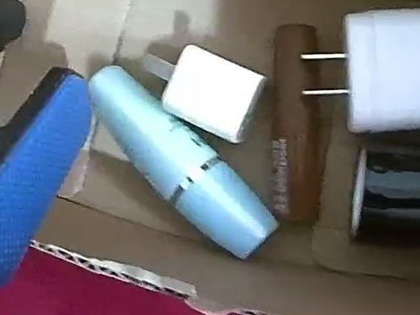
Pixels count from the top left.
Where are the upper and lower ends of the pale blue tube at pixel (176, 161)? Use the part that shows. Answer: (97, 71) and (261, 244)
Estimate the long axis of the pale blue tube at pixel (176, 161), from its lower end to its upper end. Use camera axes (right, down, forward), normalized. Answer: [-0.68, -0.70, 0.23]
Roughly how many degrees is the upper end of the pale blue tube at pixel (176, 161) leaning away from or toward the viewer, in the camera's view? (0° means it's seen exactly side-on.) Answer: 16 degrees away.
